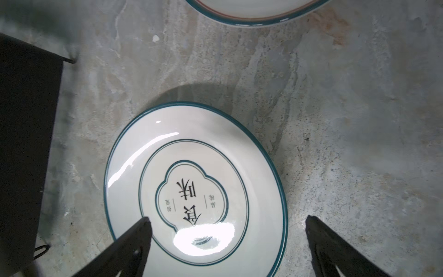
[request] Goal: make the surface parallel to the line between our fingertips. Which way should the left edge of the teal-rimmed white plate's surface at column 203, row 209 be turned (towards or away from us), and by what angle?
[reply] Turn it towards us by 17°.
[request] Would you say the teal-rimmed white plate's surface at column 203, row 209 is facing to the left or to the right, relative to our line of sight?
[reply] Left.
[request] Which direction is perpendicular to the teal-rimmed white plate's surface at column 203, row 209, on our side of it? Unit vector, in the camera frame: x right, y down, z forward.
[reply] (-0.32, 0.05, -0.95)
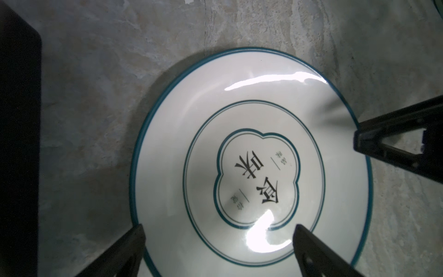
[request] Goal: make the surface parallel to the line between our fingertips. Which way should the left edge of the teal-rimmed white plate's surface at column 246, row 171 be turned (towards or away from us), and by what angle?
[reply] Turn it away from us by 11°.
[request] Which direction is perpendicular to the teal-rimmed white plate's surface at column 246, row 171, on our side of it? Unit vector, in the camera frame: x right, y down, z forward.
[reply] (0.22, -0.09, -0.97)
